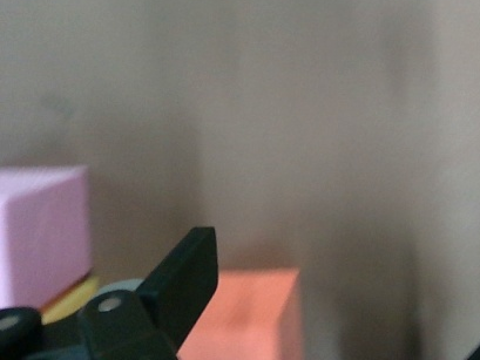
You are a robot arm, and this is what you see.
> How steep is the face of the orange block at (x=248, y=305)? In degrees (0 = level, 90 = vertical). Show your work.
Normal (right, down, forward): x=-0.01, y=-0.99, z=-0.16
Up: x=-0.27, y=0.25, z=-0.93
Result: 84 degrees
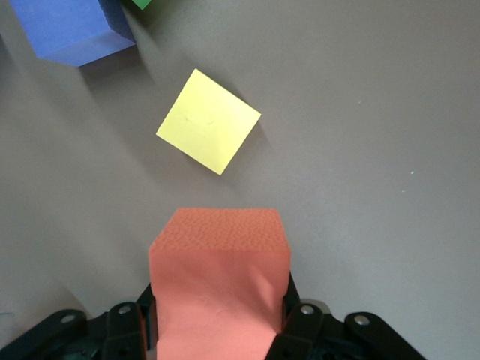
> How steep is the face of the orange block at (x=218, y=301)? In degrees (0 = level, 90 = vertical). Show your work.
Normal (right, down, forward): x=0.01, y=0.19, z=-0.98
Up: x=0.03, y=0.26, z=-0.97
Result: 4 degrees
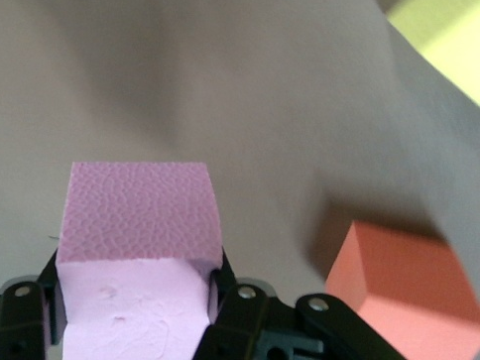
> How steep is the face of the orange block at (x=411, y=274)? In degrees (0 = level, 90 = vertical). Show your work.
Normal (right, down, forward): x=0.19, y=-0.79, z=-0.59
Up: x=-0.12, y=0.57, z=-0.81
Result: 90 degrees
